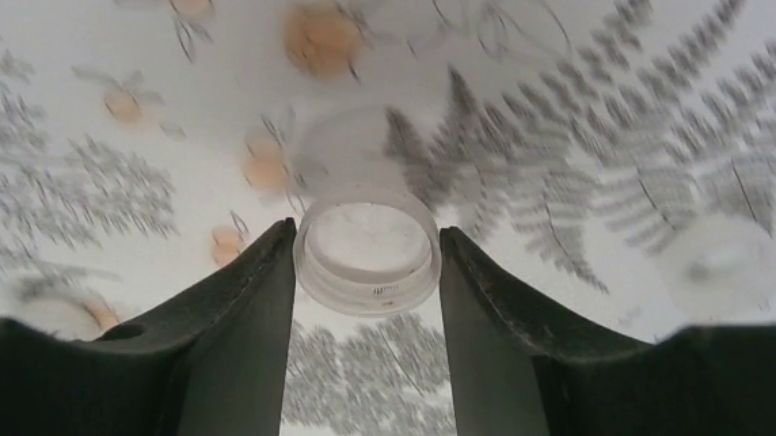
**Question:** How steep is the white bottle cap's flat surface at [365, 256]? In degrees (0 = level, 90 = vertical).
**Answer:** 51°.

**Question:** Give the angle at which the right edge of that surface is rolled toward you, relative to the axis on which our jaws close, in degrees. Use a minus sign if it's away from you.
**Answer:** 0

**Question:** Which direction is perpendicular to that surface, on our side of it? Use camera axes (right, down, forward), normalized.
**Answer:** x=0.02, y=-0.19, z=-0.98

